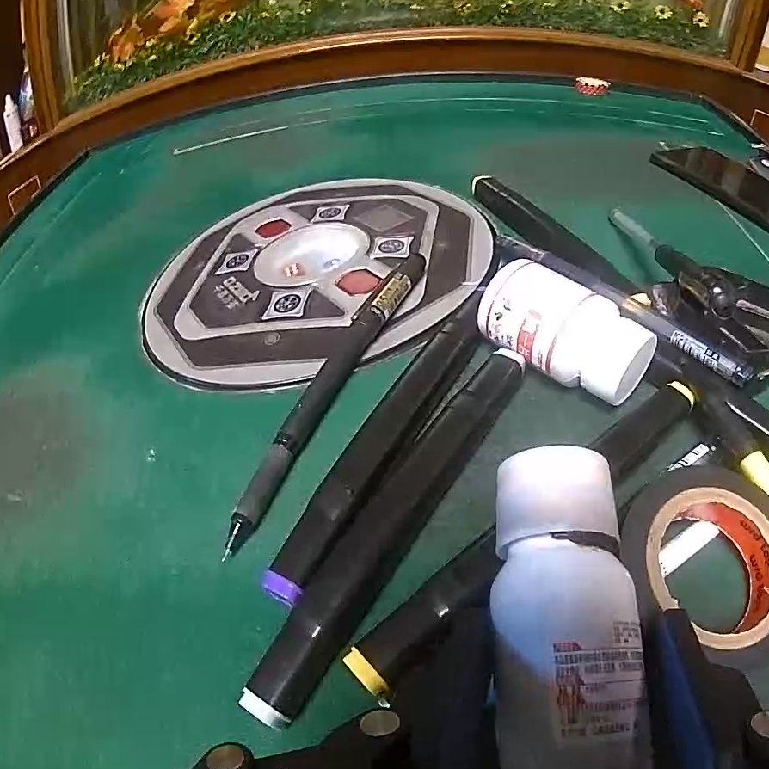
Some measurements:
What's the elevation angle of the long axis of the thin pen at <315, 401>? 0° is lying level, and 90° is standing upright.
2°.
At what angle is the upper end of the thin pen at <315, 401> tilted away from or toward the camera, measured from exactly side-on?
Away by 34°.
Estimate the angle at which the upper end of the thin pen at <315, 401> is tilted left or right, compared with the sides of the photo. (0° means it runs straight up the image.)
Right by 32°.
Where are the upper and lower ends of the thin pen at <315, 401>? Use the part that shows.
<420, 254> and <227, 559>
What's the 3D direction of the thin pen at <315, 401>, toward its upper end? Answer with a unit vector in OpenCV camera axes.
[0.41, -0.70, 0.58]
